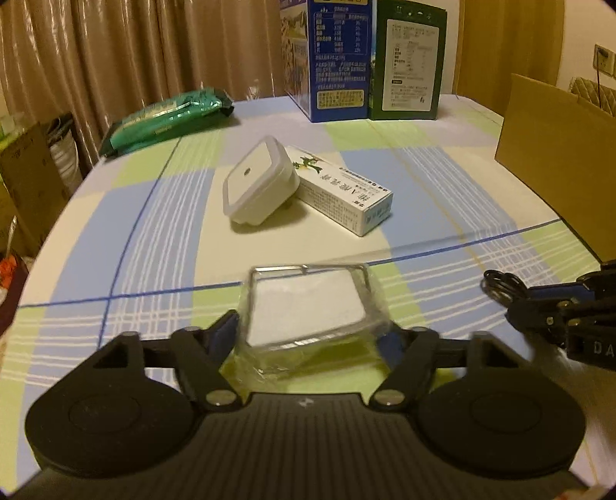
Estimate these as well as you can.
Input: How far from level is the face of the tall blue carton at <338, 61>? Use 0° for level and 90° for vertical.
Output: 89 deg
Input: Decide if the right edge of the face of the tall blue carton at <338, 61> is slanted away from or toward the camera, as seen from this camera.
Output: Away
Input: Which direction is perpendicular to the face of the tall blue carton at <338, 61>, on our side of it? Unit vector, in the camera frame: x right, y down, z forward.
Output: (0.24, 0.68, -0.69)
